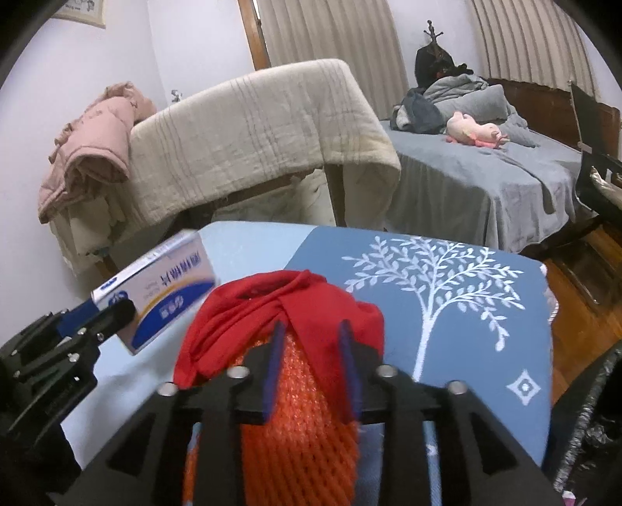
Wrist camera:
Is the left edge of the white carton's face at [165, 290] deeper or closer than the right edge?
Closer
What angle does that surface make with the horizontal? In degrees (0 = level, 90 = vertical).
88°
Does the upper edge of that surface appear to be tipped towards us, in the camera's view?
Yes
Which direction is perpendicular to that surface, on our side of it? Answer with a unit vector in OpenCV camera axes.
[0.82, 0.15, -0.55]
